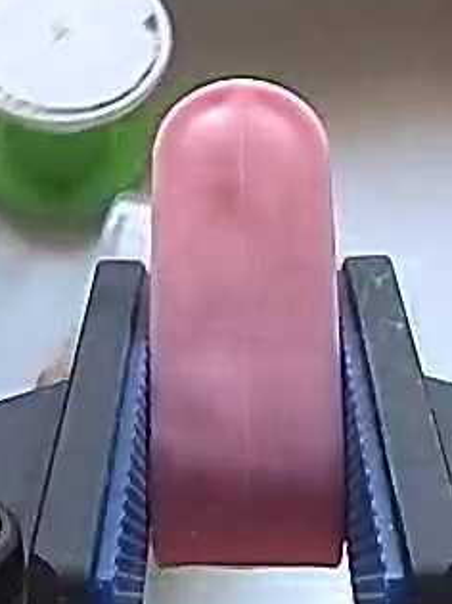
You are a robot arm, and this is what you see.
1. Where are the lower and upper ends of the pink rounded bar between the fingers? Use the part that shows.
(254, 566) and (238, 79)
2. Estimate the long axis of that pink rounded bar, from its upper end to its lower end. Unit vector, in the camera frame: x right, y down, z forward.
x=0.03, y=0.98, z=-0.20
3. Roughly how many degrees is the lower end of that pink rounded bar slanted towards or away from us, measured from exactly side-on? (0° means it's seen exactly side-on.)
11° towards us.
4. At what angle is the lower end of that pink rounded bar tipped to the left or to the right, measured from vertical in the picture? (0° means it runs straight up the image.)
2° to the right.
